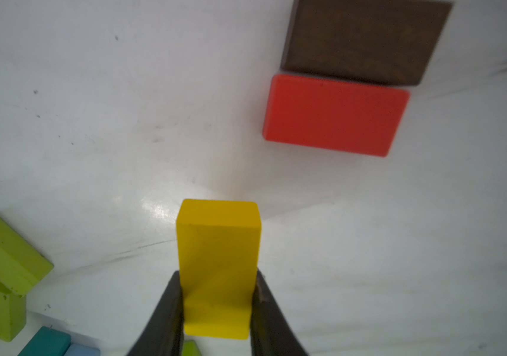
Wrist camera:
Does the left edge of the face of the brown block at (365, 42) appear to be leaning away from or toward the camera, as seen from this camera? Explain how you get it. Normal (right, down, forward): [0.08, 0.35, -0.94]
Result: toward
